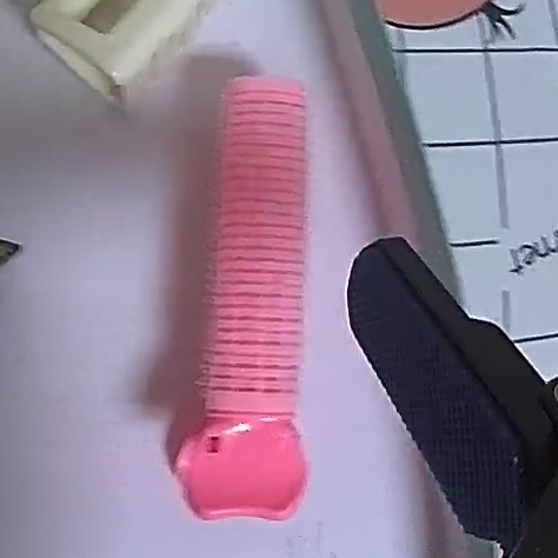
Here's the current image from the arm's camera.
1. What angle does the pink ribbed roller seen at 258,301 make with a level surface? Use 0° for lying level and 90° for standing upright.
2 deg.
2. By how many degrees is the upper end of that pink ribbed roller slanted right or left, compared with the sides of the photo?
Right by 3 deg.
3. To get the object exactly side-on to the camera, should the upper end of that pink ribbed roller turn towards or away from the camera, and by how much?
Turn it towards the camera by 6 deg.
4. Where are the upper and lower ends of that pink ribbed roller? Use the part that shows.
262,76 and 238,522
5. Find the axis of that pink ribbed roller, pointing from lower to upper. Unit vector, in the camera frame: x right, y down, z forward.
(0.01, -0.99, 0.13)
